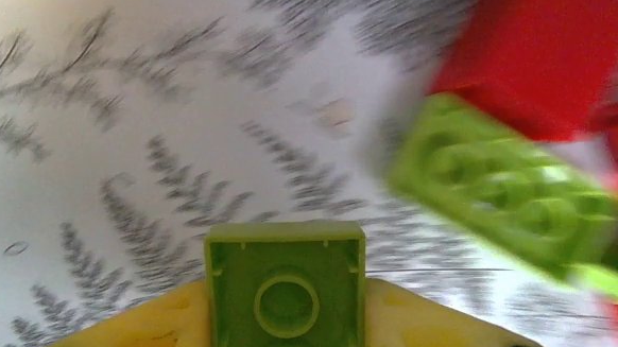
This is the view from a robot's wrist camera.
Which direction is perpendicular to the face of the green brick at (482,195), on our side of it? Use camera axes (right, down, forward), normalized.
[0.12, 0.13, -0.98]
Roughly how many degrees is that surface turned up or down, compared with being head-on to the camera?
11 deg down
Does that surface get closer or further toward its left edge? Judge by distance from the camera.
closer
